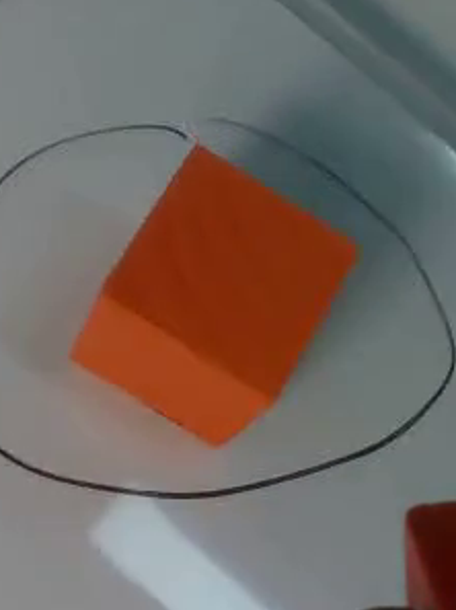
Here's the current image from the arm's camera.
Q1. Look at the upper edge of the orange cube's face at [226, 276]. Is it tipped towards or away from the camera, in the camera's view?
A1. away from the camera

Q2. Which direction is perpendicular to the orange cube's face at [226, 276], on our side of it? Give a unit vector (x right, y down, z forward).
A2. x=0.17, y=-0.28, z=-0.94

